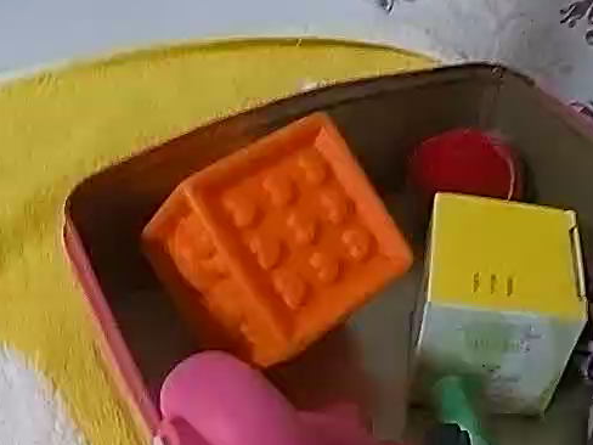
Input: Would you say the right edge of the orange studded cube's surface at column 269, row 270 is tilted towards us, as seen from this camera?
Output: no
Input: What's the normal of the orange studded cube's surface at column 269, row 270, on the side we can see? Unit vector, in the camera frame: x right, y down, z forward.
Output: [0.38, -0.29, -0.88]
